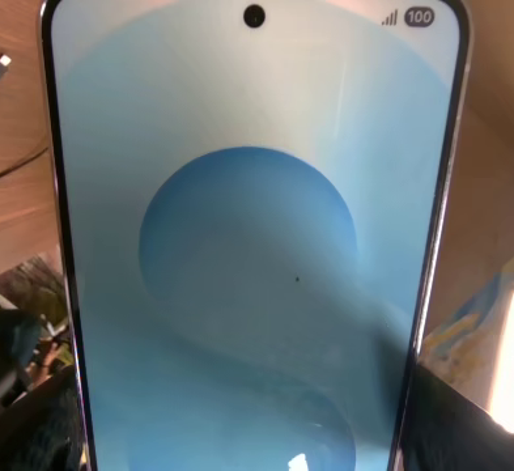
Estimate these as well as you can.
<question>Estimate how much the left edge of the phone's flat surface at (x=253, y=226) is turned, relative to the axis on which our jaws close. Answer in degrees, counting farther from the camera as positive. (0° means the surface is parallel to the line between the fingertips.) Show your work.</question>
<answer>Normal (right, down, forward): [0.04, 0.29, -0.96]
Line between the fingertips: [1.00, 0.01, 0.04]
Result: -1</answer>
